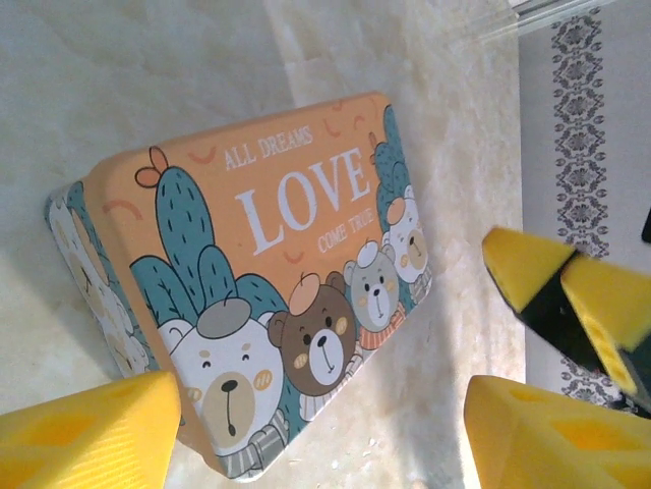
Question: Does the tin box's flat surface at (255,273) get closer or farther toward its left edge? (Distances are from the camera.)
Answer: Closer.

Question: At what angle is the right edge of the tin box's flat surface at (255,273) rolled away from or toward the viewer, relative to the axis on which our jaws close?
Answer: Away by 47 deg.

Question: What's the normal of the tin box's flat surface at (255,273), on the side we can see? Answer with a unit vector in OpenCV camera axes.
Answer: x=0.74, y=-0.04, z=-0.67

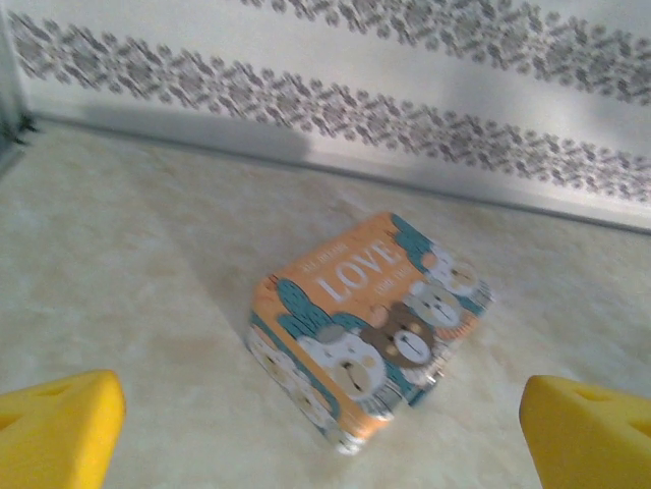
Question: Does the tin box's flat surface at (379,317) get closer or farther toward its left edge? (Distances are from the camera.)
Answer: Closer.

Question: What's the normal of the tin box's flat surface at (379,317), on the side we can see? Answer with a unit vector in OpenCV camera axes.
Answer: x=0.23, y=-0.69, z=-0.68

